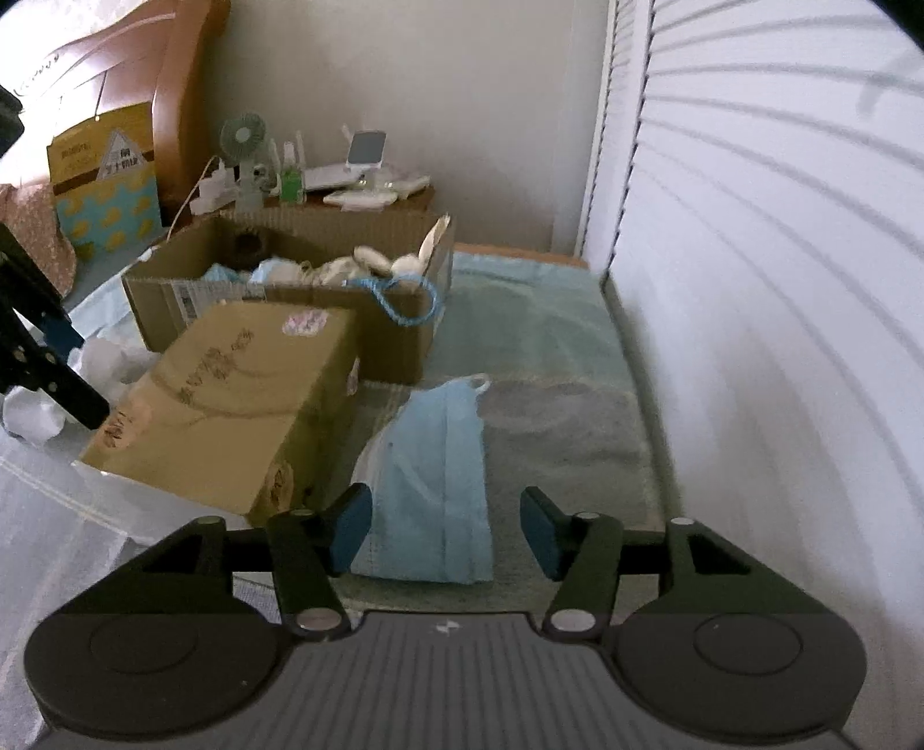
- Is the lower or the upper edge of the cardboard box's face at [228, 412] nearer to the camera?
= lower
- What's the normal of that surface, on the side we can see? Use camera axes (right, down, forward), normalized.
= x=0.08, y=-0.77, z=-0.63
